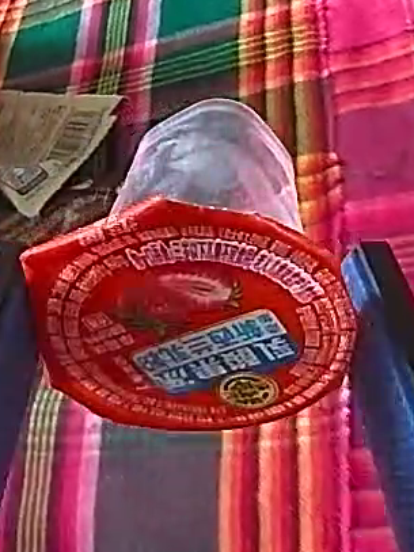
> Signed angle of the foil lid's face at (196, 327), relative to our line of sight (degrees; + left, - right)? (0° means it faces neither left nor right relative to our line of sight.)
5
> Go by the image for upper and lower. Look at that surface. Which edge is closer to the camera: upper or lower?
Upper
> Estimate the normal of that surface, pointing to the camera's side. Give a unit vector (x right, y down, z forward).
[-0.05, 0.60, -0.80]
